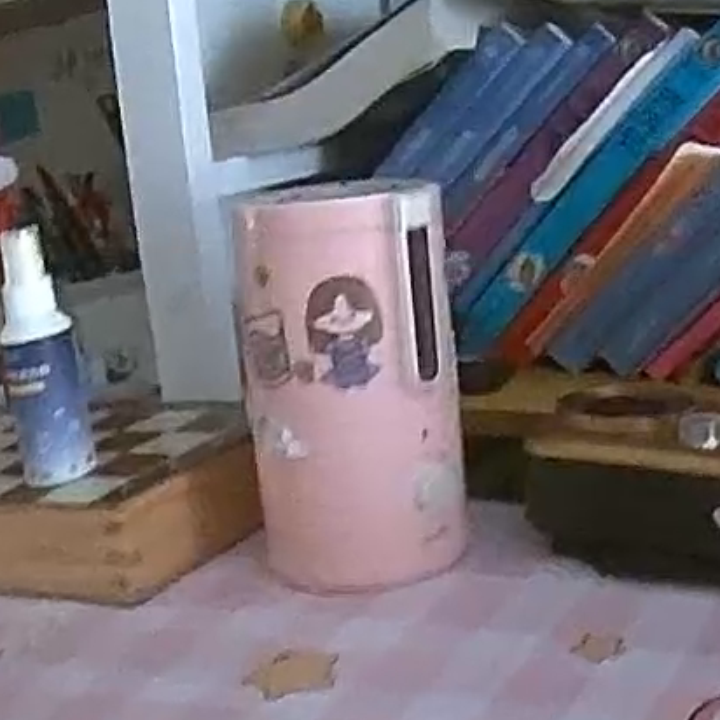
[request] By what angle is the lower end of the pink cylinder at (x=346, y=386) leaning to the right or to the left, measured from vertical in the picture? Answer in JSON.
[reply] {"direction": "right", "degrees": 4}
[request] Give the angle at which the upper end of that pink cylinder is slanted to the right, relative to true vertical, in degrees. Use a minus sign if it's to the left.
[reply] 2
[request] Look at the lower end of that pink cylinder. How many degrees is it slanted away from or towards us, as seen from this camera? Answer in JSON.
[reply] {"direction": "away", "degrees": 14}
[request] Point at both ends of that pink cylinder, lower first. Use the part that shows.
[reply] (x=361, y=591) and (x=335, y=183)
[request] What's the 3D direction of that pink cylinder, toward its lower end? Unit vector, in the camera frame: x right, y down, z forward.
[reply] x=0.07, y=0.97, z=0.22
